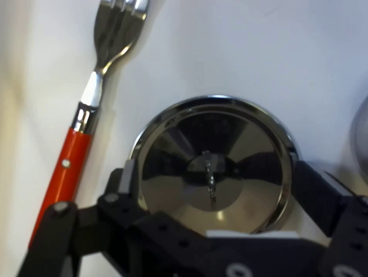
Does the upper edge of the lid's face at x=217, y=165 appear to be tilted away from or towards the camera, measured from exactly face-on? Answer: Towards
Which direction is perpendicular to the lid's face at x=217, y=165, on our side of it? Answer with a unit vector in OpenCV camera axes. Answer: (0.01, 0.19, -0.98)
